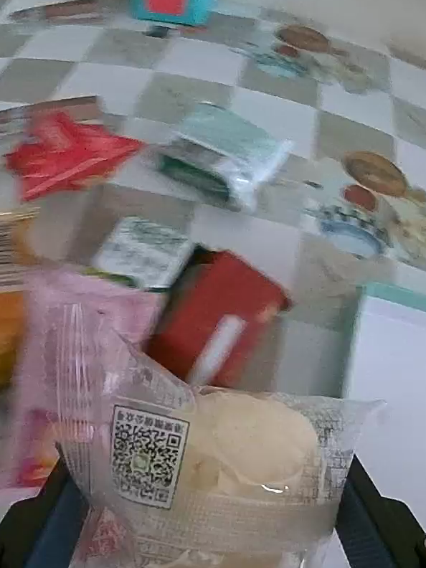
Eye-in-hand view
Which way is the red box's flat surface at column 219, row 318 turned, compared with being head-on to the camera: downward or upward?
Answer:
Up
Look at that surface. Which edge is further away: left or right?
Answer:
Right
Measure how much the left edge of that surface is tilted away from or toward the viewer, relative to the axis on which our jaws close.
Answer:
Toward by 10 deg
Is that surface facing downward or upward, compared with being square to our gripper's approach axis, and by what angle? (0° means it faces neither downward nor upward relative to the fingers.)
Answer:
Up by 31 deg
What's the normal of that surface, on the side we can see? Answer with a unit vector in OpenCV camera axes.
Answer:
[0.21, -0.39, -0.89]
